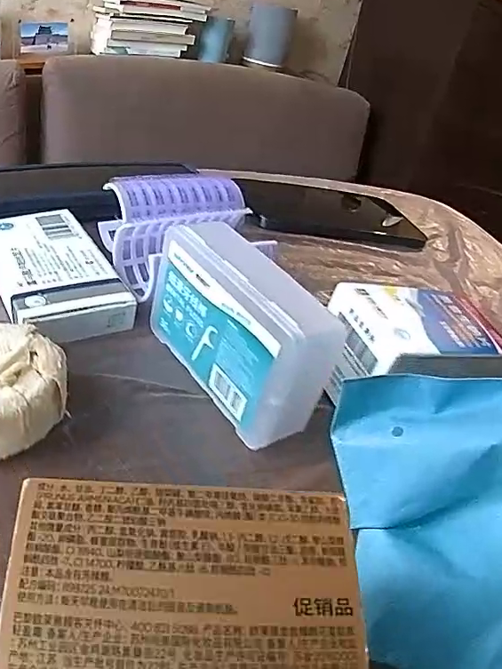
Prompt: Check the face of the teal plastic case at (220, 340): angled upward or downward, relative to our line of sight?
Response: Down.

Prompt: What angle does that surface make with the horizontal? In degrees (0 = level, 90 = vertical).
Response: 89°.

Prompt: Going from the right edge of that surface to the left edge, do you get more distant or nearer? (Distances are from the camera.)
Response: More distant.

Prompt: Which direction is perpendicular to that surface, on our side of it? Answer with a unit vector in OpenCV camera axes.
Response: [-0.77, 0.19, -0.61]

